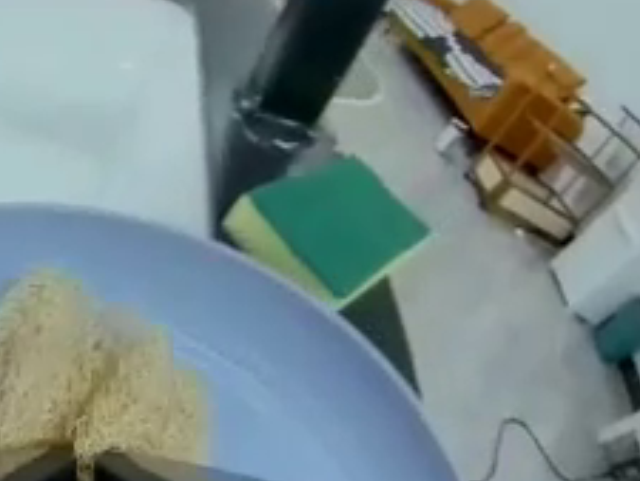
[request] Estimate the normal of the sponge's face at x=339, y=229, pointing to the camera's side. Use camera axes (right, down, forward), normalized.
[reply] [0.49, -0.61, -0.62]
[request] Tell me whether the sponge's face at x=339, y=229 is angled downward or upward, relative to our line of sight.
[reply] up
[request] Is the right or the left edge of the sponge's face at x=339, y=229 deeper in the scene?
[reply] right
